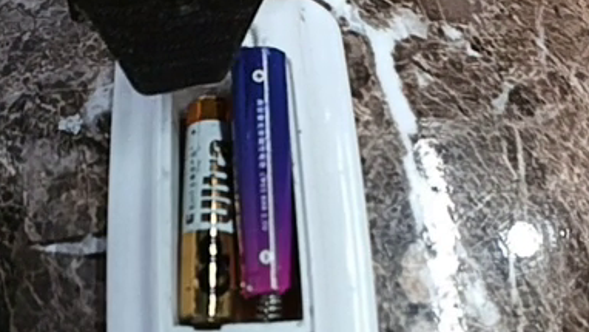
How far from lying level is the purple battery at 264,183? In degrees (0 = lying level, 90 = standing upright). 7°.
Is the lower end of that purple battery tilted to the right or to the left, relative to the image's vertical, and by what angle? 2° to the right.
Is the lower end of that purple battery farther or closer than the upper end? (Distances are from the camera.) Closer.
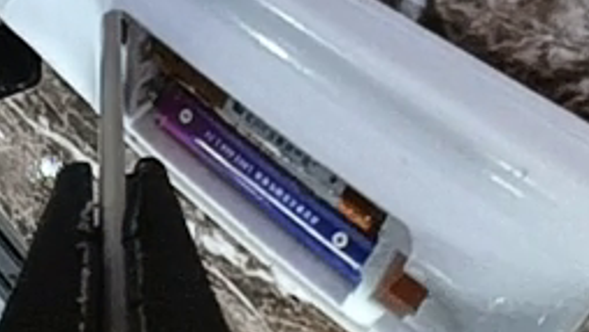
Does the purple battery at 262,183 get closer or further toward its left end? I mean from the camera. Further.
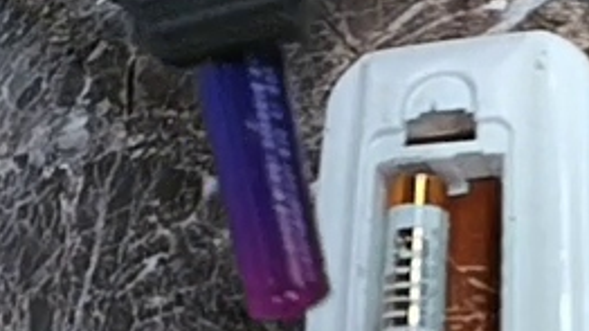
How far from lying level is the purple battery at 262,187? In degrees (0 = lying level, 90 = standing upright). 34°.
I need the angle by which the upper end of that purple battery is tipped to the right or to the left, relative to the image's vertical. 12° to the left.
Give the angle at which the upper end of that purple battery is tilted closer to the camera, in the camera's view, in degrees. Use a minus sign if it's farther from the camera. 5
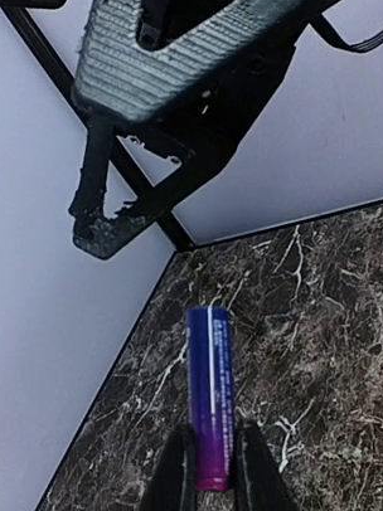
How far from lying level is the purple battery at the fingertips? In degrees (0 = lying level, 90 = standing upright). 26°.
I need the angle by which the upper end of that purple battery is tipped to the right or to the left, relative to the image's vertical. 2° to the left.
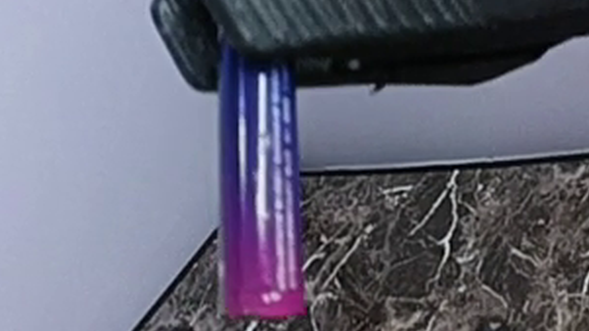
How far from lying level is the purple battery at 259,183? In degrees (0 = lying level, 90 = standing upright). 48°.
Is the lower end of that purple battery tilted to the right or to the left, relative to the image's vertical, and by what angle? 1° to the right.
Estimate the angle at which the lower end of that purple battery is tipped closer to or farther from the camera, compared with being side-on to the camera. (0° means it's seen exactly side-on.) 5° closer to the camera.
